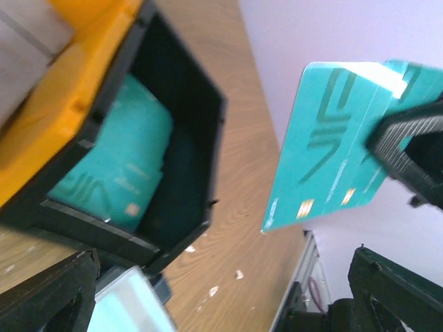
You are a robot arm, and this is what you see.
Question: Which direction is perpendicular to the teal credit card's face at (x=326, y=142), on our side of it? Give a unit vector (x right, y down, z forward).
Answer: [0.40, 0.54, -0.74]

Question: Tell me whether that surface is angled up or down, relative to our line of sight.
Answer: Down

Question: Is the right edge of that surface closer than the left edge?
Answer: Nope

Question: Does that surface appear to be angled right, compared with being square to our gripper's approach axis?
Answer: Yep

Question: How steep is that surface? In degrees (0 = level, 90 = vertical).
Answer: 54 degrees

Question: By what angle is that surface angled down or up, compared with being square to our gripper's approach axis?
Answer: Down by 12 degrees

